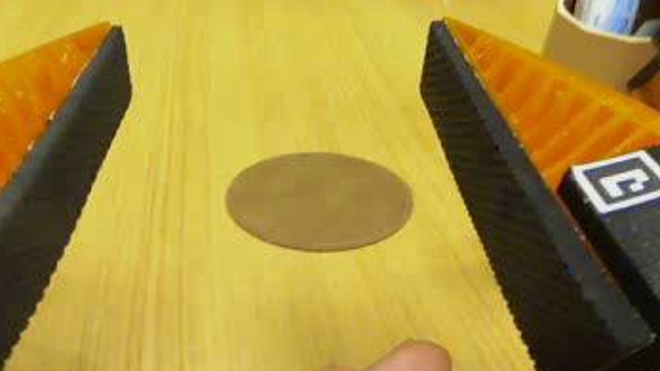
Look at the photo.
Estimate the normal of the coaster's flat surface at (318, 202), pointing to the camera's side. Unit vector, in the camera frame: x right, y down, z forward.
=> (0.10, -0.72, -0.68)
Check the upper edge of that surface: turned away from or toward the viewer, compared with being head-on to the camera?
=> Away.
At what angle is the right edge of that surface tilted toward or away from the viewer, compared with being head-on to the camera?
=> Away by 8 degrees.
